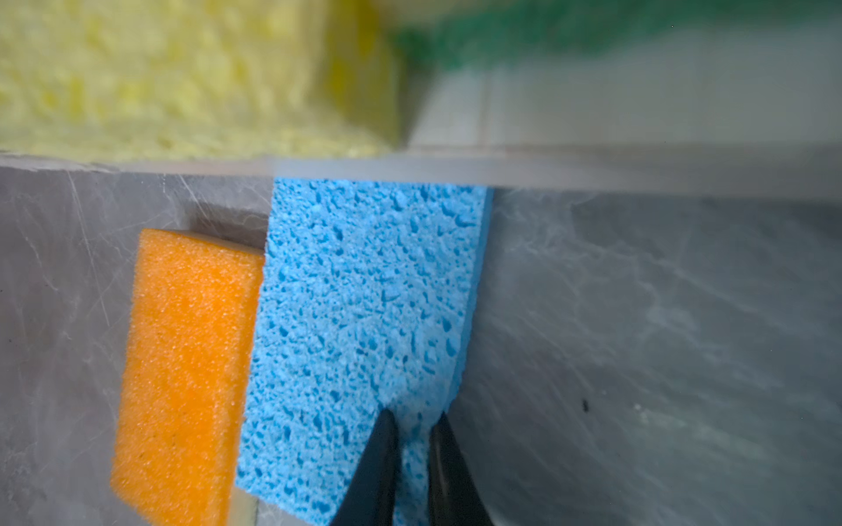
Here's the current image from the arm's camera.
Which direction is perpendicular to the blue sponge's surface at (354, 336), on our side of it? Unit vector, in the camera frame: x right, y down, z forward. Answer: [-0.32, 0.00, -0.95]
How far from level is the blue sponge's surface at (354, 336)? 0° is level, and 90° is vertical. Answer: 1 deg
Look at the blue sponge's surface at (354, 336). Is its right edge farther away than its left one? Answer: No
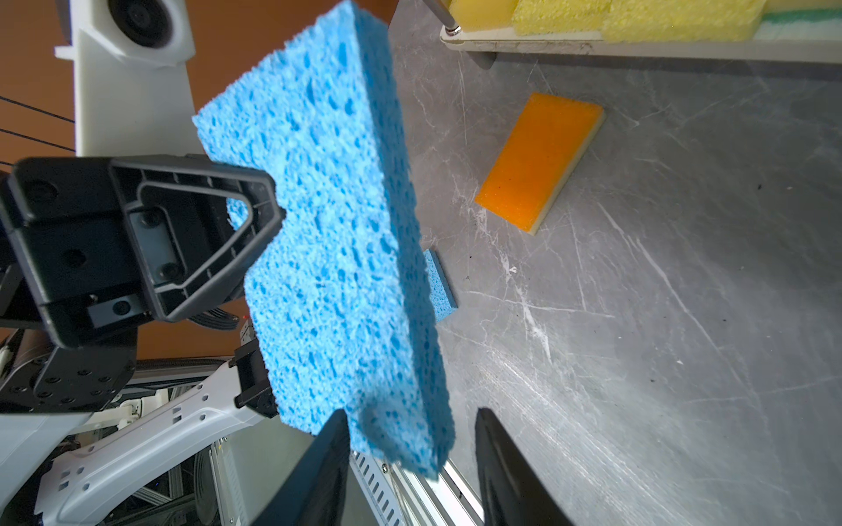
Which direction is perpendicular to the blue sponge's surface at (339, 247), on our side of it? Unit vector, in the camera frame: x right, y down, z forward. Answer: [-0.46, 0.29, -0.84]
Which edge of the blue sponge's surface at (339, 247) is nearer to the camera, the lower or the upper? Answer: The upper edge
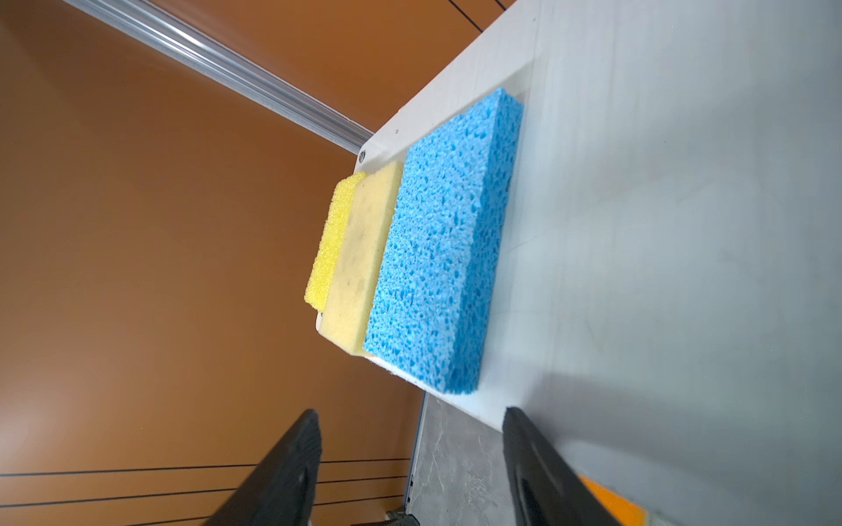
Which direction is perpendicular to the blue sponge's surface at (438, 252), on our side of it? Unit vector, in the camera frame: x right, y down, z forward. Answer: [-0.79, -0.27, -0.56]
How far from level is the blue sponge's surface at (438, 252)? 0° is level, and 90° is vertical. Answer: 2 deg
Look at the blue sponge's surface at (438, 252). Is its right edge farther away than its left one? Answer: No
